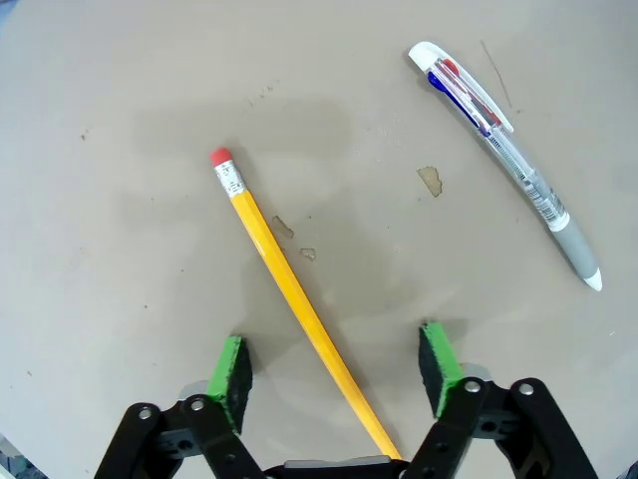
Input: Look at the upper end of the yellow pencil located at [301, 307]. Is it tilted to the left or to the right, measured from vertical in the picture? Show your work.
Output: Ends: upper [215, 150]; lower [394, 461]
Result: Left
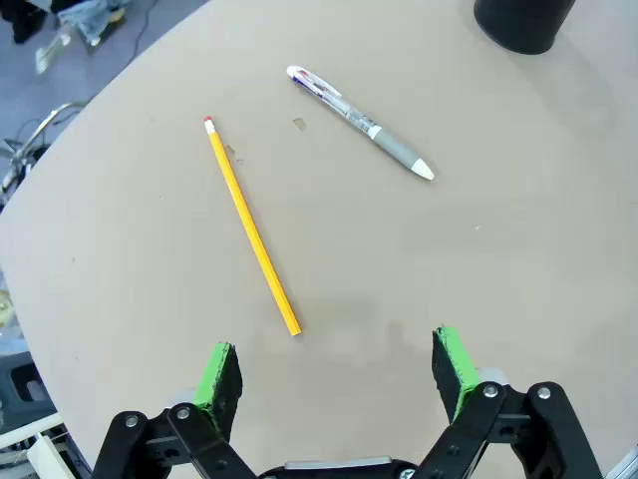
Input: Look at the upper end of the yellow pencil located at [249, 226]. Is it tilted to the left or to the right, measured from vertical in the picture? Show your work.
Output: Ends: upper [206, 117]; lower [296, 334]
Result: Left
